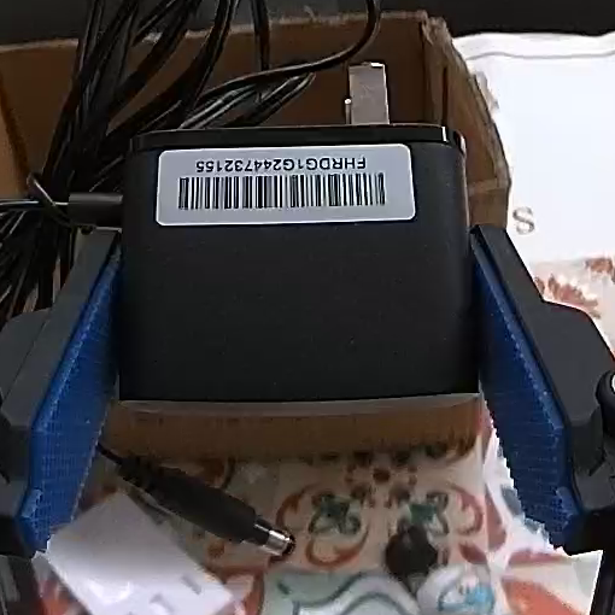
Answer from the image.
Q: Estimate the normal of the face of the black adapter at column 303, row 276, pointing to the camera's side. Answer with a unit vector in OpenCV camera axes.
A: x=-0.04, y=-0.14, z=-0.99
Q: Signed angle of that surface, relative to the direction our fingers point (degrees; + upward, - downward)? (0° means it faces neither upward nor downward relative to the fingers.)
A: 43
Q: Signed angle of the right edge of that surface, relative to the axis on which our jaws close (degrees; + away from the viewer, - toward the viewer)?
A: -4
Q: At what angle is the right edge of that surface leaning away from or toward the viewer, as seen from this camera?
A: 3 degrees toward the viewer.
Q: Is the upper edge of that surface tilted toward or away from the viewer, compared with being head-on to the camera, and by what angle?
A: 11 degrees away from the viewer.
